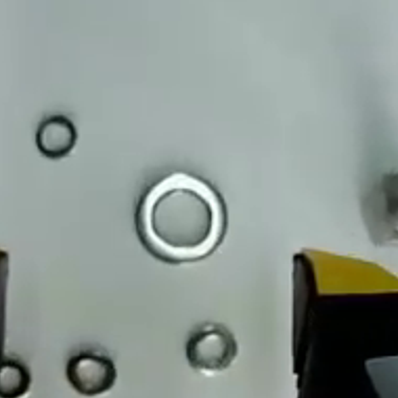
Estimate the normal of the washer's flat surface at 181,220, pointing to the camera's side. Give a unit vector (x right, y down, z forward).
(0.09, -0.15, -0.99)

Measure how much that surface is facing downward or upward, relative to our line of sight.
Up by 6 degrees.

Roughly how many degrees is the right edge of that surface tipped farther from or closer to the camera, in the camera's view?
Farther by 3 degrees.

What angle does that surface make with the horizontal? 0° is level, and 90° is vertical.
1 degree.

